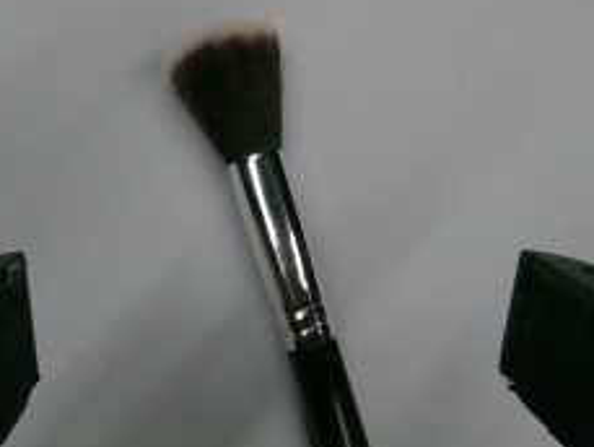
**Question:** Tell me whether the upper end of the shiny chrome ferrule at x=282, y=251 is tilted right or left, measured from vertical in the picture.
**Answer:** Left

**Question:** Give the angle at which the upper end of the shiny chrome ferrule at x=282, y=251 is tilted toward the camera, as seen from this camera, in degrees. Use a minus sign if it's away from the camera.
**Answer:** -6

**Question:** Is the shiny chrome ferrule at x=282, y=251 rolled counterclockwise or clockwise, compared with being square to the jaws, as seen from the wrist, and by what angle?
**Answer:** 18° counterclockwise

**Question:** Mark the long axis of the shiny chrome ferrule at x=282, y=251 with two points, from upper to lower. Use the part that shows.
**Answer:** x=253, y=154 and x=310, y=347

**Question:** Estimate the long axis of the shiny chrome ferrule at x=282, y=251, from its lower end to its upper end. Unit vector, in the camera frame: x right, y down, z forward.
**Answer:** (-0.29, -0.95, 0.13)

